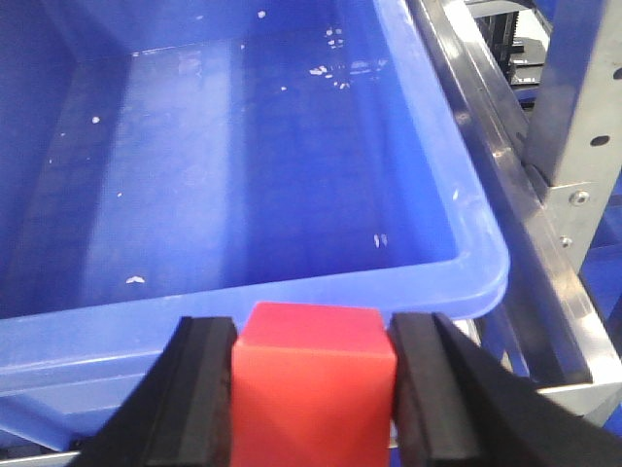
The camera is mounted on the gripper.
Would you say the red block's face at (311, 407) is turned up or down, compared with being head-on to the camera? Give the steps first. Normal (right, down, forward): x=0.00, y=0.28, z=-0.96
Result: down
